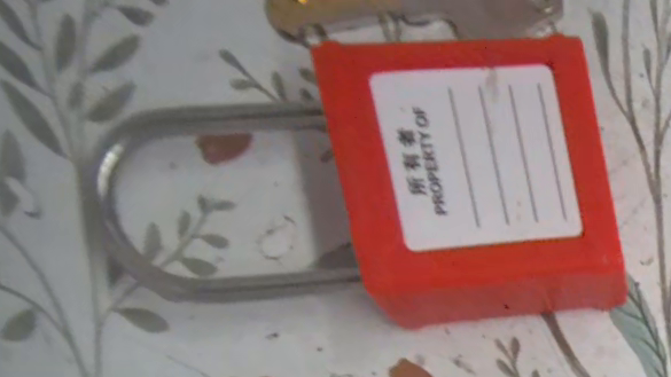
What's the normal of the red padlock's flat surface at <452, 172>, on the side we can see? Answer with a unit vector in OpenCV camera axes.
[-0.27, -0.37, -0.89]

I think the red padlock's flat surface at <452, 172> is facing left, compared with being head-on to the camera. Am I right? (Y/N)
Y

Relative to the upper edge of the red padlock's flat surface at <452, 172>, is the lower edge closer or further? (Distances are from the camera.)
closer

